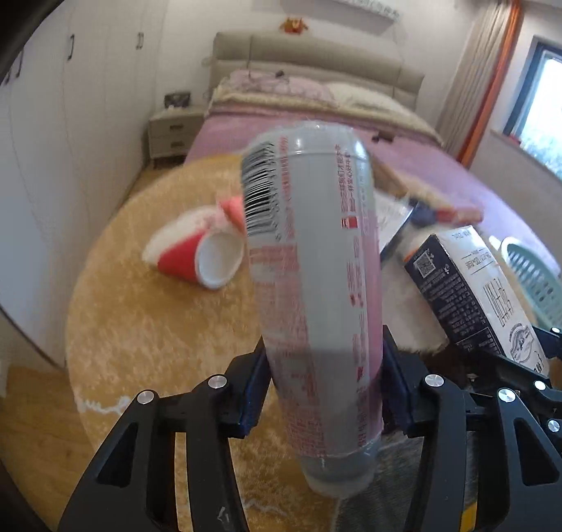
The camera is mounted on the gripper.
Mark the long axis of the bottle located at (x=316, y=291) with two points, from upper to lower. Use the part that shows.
(x=297, y=124) and (x=340, y=456)

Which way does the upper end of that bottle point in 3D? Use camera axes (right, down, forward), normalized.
(-0.13, -0.99, -0.05)

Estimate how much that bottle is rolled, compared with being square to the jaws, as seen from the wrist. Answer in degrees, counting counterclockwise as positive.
7

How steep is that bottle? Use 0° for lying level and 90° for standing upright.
42°.

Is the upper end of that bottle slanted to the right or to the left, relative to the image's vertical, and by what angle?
To the left by 7°.

